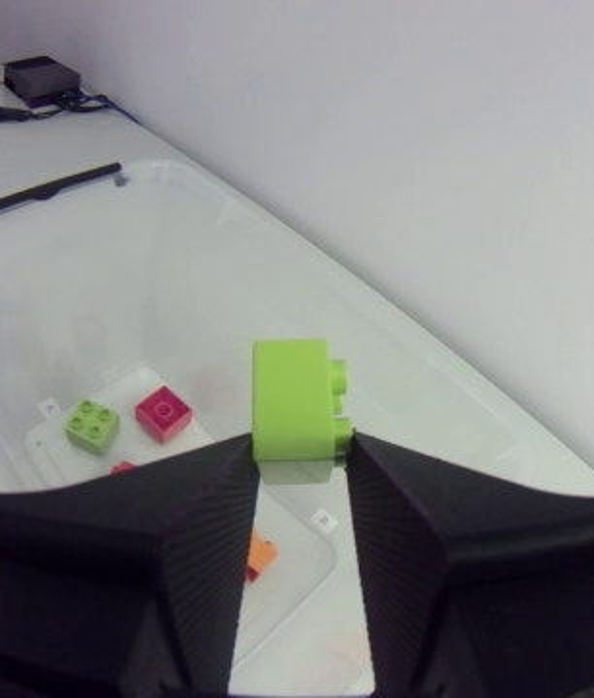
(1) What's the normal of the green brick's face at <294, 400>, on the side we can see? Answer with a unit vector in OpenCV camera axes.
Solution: (-0.02, -0.44, -0.90)
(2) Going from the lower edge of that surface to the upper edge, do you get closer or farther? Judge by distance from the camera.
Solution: Farther
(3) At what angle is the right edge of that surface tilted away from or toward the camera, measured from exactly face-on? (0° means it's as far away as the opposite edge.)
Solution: 1 deg toward
